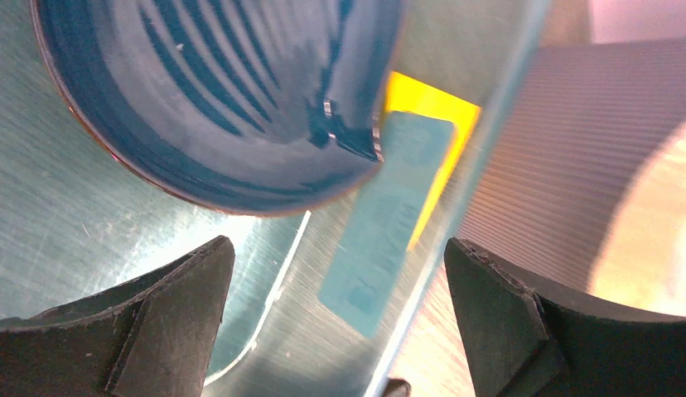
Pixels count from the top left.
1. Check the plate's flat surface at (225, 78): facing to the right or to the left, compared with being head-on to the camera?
Right
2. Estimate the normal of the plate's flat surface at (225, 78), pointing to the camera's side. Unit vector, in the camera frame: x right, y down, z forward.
[0.57, 0.28, -0.77]
